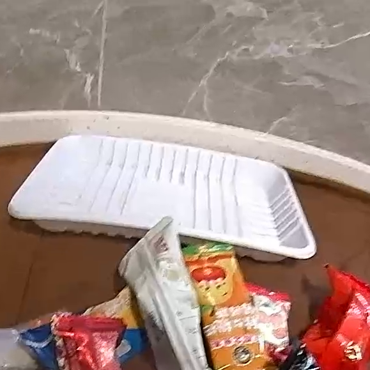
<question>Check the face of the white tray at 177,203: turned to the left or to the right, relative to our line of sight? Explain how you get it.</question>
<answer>Normal (right, down, forward): (0.16, -0.87, -0.46)
Result: right</answer>
